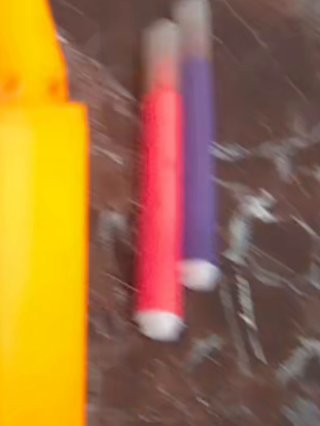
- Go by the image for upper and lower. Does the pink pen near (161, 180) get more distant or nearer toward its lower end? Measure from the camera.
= Nearer.
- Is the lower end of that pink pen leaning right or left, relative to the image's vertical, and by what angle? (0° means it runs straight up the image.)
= Left by 1°.
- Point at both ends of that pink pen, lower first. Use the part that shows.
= (158, 340) and (164, 20)
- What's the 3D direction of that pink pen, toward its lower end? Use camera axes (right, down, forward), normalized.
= (-0.02, 0.88, -0.47)
